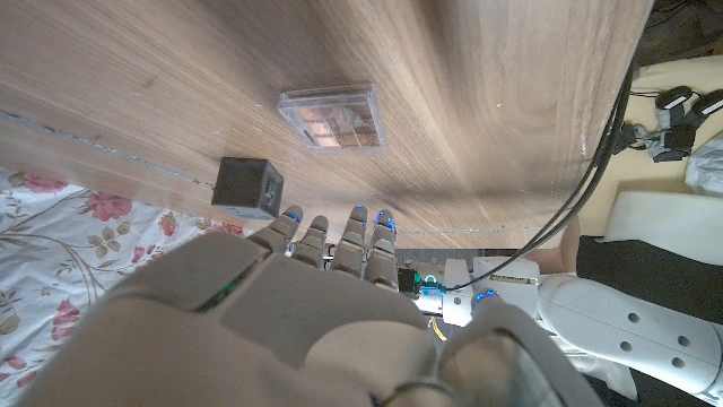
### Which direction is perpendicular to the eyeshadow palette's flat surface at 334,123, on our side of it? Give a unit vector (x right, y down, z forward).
(-0.04, 0.95, -0.32)

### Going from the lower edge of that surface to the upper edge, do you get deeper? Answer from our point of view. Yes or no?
No.

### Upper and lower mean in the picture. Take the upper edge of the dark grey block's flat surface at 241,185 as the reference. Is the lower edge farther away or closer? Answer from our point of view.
Closer.

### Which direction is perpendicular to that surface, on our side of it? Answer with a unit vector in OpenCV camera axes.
(-0.03, -0.35, -0.94)

